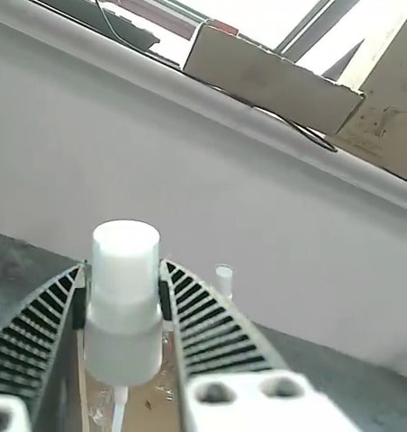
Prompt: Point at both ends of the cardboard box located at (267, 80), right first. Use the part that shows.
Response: (349, 118) and (190, 44)

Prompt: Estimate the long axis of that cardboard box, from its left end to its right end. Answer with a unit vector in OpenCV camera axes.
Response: (0.88, 0.38, 0.28)

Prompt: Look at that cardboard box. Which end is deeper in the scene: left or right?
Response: Right.

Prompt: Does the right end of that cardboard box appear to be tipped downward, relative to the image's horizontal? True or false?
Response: True.

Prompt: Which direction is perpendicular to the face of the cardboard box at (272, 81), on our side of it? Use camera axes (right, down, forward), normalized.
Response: (0.07, 0.48, -0.88)

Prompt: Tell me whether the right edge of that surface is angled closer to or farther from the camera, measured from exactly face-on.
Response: Farther.

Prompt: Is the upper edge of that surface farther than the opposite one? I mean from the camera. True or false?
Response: False.

